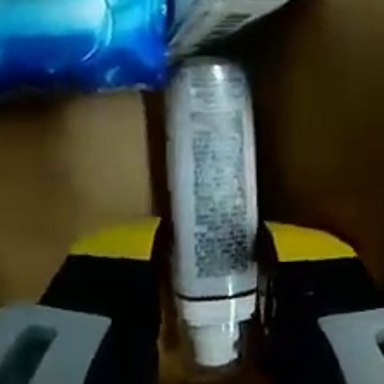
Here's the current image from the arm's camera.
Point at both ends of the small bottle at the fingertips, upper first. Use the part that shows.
(x=208, y=57) and (x=217, y=367)

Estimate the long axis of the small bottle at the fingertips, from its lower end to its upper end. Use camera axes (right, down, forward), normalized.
[-0.03, -0.98, -0.17]

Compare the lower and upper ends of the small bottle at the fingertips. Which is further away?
lower

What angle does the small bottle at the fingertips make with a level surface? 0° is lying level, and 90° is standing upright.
1°

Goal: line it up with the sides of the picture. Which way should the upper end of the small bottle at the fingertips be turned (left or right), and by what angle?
turn it right by 2°

